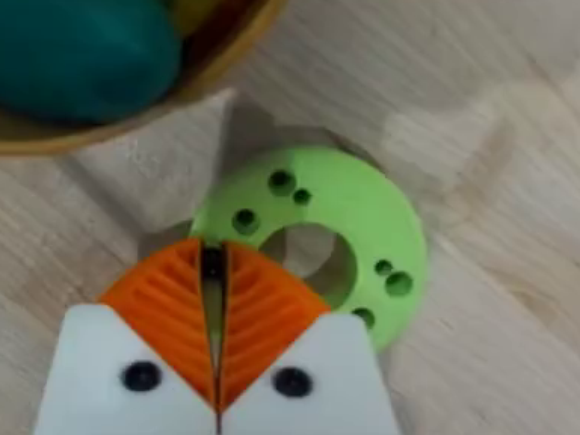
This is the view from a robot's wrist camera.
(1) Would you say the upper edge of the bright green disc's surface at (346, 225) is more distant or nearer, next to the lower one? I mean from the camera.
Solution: nearer
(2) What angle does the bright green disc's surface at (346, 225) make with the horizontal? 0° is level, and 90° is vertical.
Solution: 1 degree
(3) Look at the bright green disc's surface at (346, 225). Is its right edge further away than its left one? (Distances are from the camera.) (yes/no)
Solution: yes
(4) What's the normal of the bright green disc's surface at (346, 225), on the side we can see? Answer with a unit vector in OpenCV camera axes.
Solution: x=0.12, y=0.26, z=-0.96
